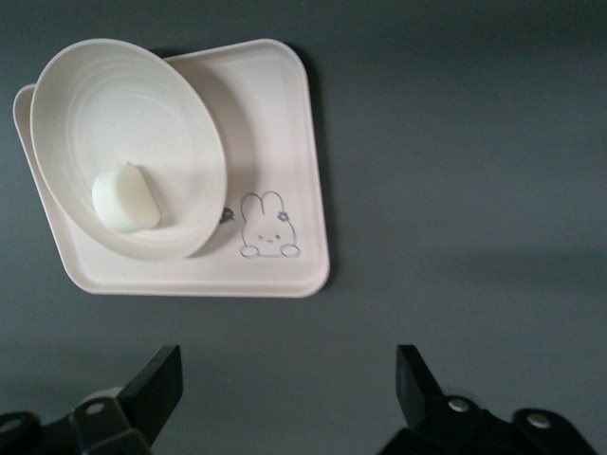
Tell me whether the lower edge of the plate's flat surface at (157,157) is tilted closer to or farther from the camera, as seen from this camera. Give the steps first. Normal (right, down, forward): (-0.23, 0.33, -0.91)
Result: farther from the camera
